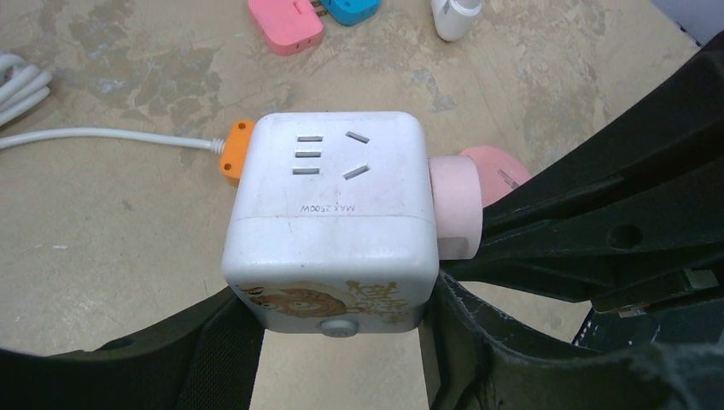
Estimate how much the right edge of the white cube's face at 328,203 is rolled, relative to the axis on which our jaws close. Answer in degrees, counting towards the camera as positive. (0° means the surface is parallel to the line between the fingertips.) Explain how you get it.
Normal (right, down, forward): [-0.01, -0.55, -0.84]
Line between the fingertips: [1.00, 0.01, 0.00]
Result: 1
